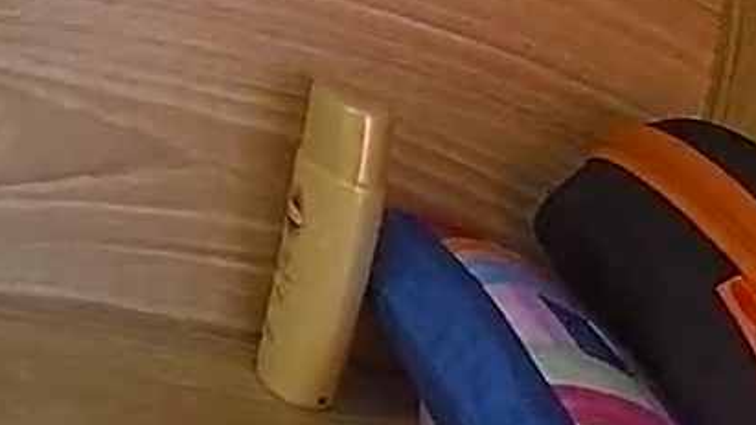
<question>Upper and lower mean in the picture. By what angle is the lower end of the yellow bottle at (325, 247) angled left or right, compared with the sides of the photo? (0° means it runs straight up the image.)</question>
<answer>10 deg left</answer>
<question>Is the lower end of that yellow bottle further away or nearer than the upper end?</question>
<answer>Further away</answer>
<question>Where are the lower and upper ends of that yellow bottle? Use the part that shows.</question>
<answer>(293, 403) and (350, 90)</answer>
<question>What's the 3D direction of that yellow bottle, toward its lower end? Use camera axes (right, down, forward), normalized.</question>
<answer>x=-0.25, y=0.94, z=0.23</answer>
